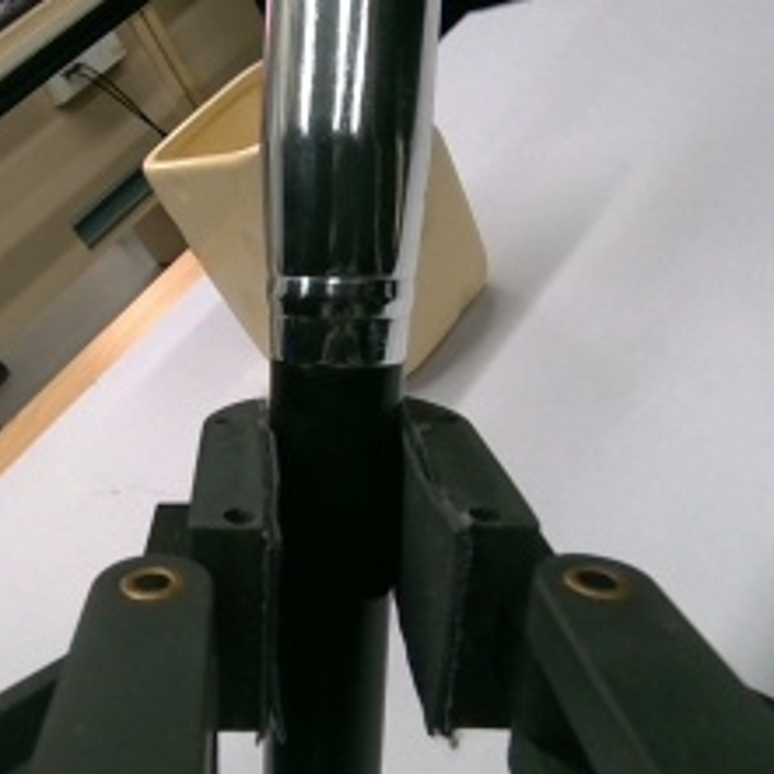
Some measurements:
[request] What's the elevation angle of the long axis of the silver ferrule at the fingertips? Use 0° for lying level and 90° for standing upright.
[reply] 50 deg
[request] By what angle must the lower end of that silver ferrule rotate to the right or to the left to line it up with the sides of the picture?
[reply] turn it right by 2 deg
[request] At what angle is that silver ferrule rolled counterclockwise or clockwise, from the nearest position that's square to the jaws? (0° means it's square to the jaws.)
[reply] CW by 1 deg
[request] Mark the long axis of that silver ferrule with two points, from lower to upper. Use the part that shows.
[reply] (337,366) and (352,1)
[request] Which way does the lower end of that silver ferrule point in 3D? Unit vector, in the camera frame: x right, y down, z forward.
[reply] (-0.05, 0.99, 0.15)
